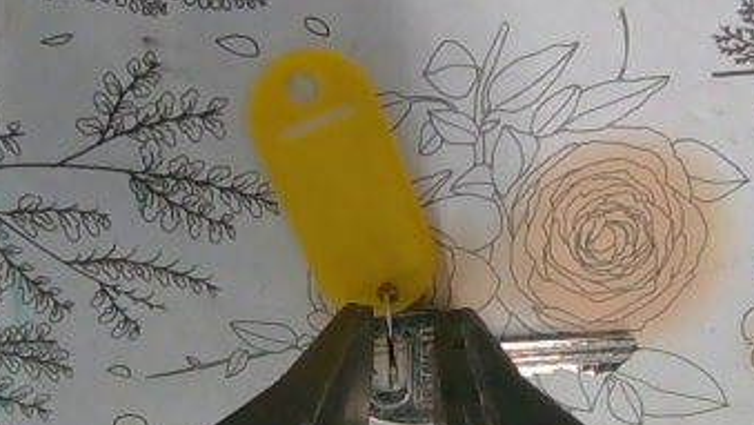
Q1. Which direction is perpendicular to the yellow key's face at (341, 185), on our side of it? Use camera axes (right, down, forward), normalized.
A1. (0.02, 0.25, -0.97)

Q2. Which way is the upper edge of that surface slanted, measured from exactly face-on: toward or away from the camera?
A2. Toward the camera.

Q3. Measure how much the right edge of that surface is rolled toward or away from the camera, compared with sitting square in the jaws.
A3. 4° away from the camera.

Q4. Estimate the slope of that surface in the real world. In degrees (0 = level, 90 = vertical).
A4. 3°.

